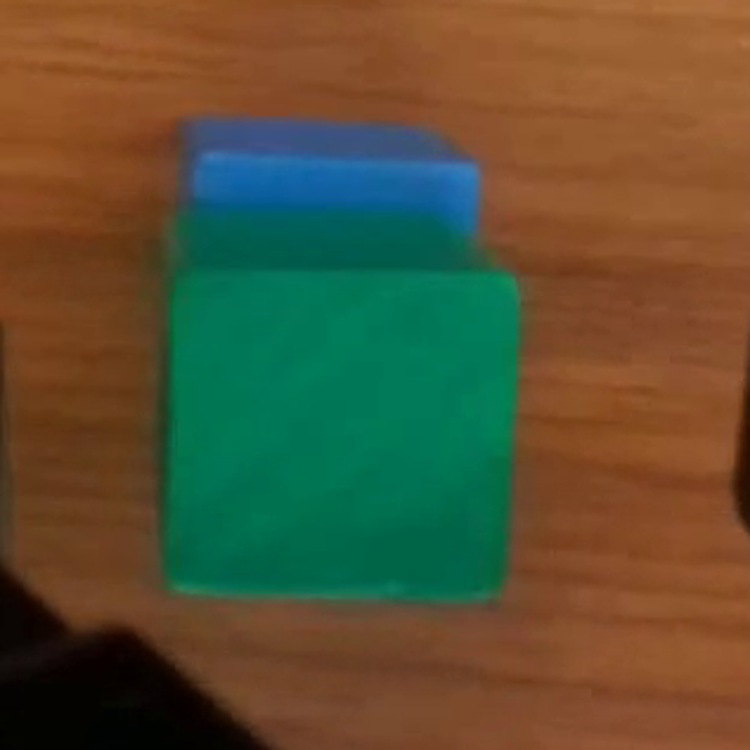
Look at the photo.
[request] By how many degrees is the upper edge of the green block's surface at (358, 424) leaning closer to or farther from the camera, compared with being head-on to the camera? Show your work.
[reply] Normal (right, down, forward): (0.07, 0.24, -0.97)
Result: closer to the camera by 15°
